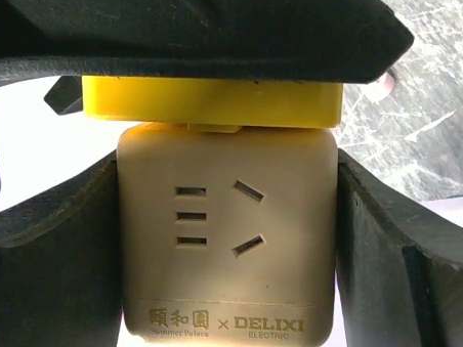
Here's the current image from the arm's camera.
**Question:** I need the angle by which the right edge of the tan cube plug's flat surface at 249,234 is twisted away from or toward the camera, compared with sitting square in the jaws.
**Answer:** 4° toward the camera.

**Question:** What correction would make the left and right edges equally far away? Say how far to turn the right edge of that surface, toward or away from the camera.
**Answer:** Turn it 5° away from the camera.

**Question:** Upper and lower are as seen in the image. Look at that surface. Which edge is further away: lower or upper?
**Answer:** The lower edge.

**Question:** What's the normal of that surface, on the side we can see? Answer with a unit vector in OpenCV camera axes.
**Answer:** x=-0.13, y=0.24, z=-0.96

